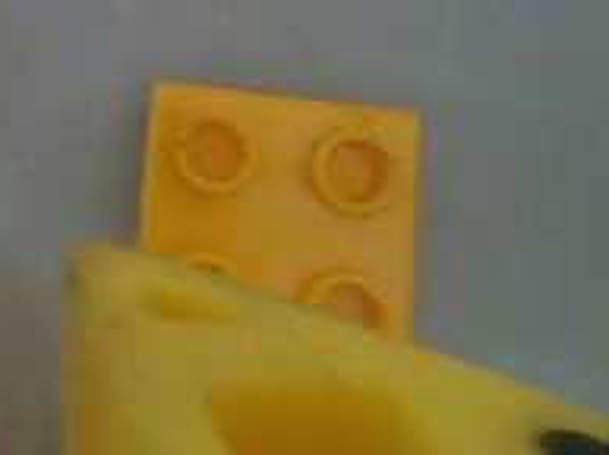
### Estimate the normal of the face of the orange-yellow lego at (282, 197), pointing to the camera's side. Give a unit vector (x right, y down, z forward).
(0.11, 0.01, -0.99)

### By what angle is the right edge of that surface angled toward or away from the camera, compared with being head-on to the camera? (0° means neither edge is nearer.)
away from the camera by 6°

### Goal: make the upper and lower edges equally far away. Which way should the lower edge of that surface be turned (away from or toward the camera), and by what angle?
turn it away from the camera by 1°

